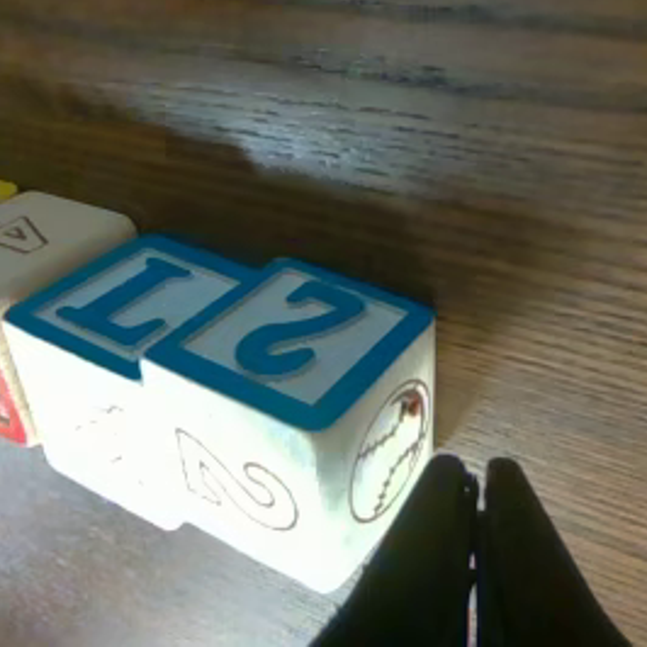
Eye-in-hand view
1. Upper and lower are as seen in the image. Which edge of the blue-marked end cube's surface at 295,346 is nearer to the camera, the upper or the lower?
the lower edge
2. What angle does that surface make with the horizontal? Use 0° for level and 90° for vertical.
90 degrees
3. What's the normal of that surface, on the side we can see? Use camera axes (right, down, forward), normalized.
x=-0.07, y=-0.80, z=-0.60
